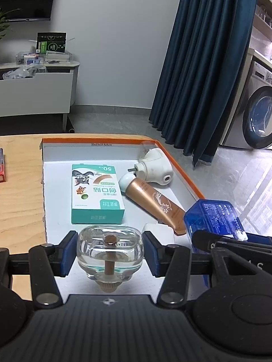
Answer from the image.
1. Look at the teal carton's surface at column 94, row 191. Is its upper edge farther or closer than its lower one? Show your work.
Normal (right, down, forward): (0.23, -0.77, -0.59)
Result: Farther
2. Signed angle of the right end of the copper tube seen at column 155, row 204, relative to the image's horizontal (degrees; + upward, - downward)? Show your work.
Ends: right column 188, row 231; left column 121, row 177
Result: -39
